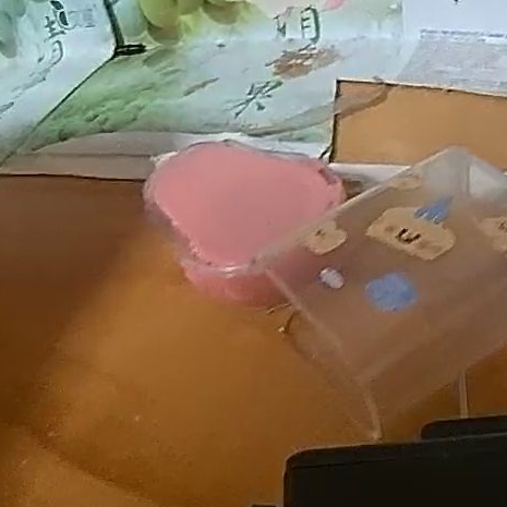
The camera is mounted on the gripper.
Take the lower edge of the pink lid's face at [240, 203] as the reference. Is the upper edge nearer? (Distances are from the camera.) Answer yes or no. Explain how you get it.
Normal (right, down, forward): [-0.33, -0.67, -0.67]
Result: No.
